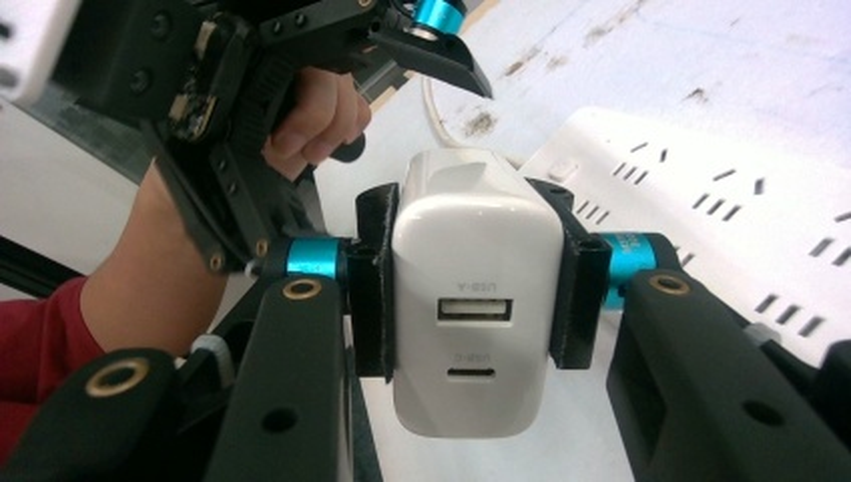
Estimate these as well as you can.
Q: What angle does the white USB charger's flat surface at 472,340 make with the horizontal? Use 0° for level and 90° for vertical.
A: 67 degrees.
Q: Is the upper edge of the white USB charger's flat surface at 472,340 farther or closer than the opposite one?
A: Closer.
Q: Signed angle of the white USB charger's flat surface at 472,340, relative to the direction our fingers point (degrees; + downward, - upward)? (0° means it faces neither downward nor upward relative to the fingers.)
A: 2
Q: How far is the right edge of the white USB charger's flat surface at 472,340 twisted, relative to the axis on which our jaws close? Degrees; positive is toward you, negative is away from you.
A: 2
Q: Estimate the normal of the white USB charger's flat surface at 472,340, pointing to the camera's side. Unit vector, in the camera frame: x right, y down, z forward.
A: [-0.02, 0.34, -0.94]
